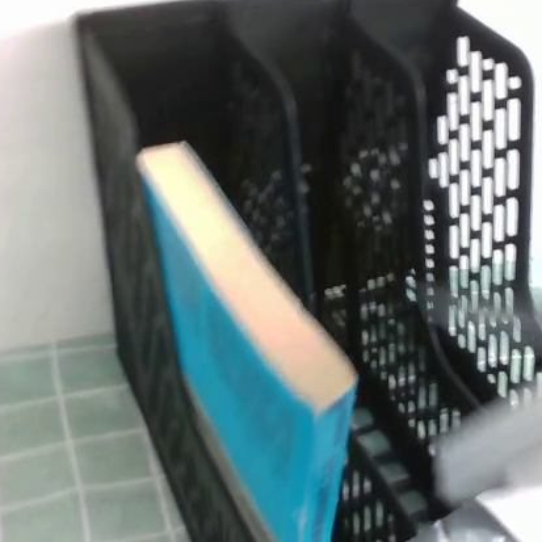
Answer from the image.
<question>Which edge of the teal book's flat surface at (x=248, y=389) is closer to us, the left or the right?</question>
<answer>the right edge</answer>
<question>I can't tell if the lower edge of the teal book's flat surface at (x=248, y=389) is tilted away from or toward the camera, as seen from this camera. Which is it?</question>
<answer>away from the camera</answer>
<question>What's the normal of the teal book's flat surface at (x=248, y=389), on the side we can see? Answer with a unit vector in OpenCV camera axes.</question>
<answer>x=-0.88, y=0.31, z=-0.37</answer>
